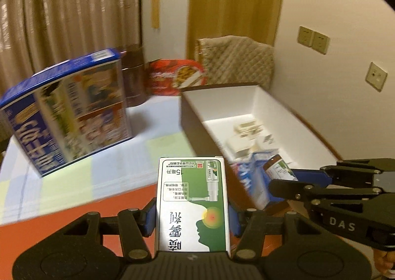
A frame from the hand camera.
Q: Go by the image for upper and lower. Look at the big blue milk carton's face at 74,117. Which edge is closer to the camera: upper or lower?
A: The upper edge
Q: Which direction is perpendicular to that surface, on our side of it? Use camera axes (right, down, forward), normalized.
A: [0.57, 0.59, -0.57]
